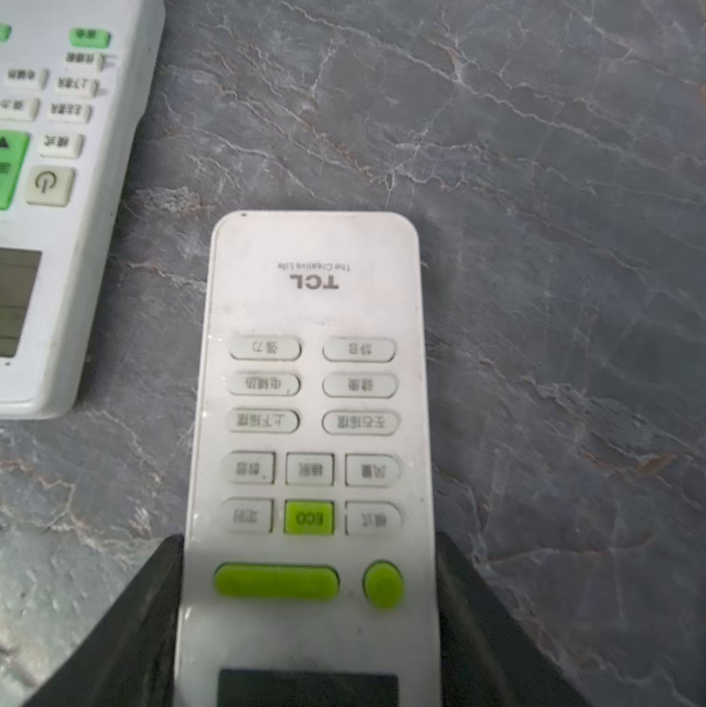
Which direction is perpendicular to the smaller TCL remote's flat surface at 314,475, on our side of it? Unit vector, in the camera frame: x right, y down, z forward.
[0.10, -0.24, -0.96]

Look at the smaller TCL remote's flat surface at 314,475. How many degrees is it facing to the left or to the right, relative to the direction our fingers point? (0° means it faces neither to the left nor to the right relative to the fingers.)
1 degree left

